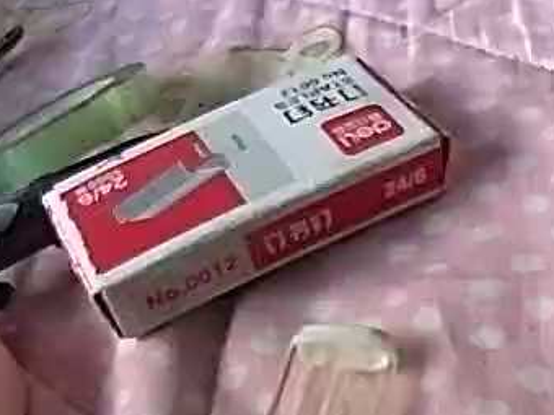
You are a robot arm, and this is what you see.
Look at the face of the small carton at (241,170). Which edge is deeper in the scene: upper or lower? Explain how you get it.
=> Normal (right, down, forward): x=-0.22, y=-0.72, z=-0.65
Result: upper
